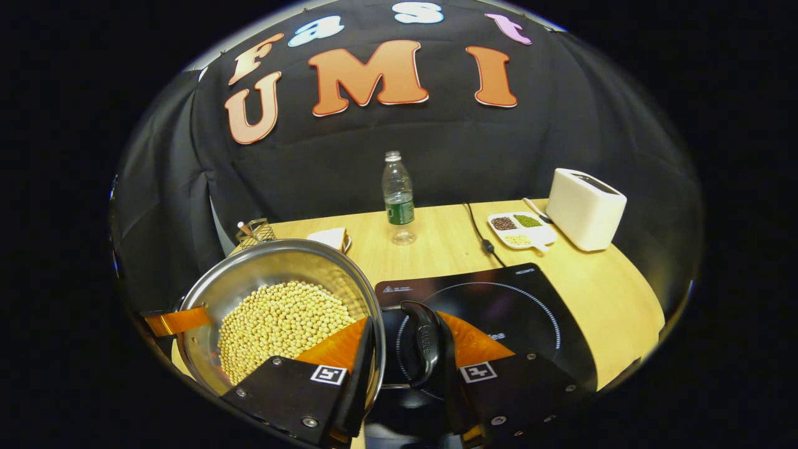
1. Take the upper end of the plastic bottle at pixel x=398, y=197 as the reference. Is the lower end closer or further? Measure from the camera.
Further.
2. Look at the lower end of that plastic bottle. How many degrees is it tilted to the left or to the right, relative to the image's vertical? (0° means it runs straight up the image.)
Right by 7°.
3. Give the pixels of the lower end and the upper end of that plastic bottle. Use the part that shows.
x=403, y=244 and x=392, y=151
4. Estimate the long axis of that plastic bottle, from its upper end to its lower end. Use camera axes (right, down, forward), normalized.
[0.10, 0.92, 0.37]
